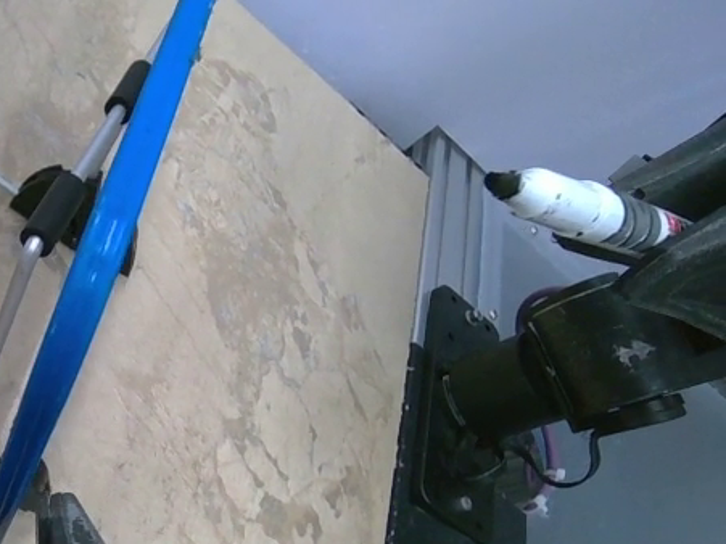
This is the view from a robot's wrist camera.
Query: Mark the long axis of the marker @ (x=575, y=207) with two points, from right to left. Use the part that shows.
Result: (x=678, y=240) and (x=484, y=177)
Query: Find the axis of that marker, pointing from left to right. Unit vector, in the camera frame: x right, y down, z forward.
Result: (0.56, 0.11, 0.82)
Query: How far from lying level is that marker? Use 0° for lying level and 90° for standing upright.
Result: 2°
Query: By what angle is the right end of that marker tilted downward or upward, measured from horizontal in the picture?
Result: 18° downward
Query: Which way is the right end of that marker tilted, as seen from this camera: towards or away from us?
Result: away from us
